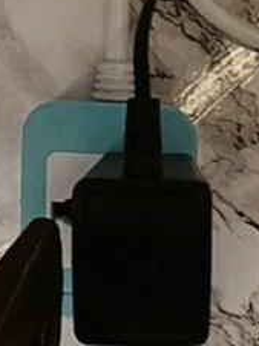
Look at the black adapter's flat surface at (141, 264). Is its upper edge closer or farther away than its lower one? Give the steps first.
Normal (right, down, forward): [-0.05, 0.14, -0.99]
Result: closer
